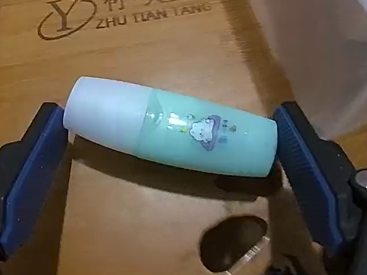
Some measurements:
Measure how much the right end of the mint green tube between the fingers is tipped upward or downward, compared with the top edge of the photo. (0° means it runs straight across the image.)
13 degrees down.
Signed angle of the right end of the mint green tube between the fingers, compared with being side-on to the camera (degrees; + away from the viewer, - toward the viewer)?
-3
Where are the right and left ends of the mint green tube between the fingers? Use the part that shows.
(275, 151) and (67, 102)
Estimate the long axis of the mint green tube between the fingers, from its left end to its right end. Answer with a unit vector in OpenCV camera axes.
x=0.97, y=0.23, z=-0.02
